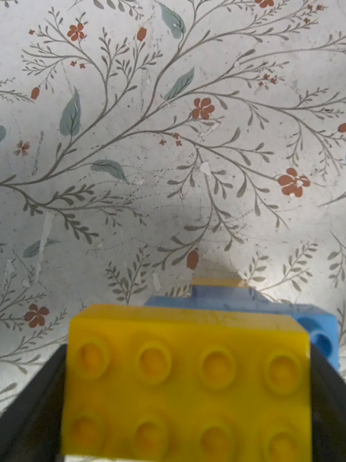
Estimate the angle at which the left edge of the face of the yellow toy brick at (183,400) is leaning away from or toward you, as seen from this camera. Away by 3°
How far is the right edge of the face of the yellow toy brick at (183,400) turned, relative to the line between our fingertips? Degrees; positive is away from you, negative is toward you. -3
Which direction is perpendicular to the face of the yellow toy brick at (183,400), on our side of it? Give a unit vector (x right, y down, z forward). x=-0.07, y=0.02, z=-1.00
